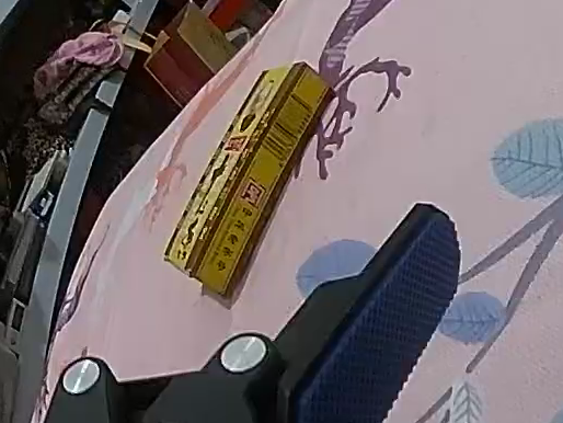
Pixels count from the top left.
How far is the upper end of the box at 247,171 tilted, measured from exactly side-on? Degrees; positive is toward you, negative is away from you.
-10
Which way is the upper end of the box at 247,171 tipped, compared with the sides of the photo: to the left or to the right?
to the right
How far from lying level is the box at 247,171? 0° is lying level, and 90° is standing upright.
1°
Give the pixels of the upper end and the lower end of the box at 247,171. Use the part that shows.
305,63 and 197,282
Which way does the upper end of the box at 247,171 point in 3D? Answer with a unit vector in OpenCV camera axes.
(0.46, -0.88, 0.15)
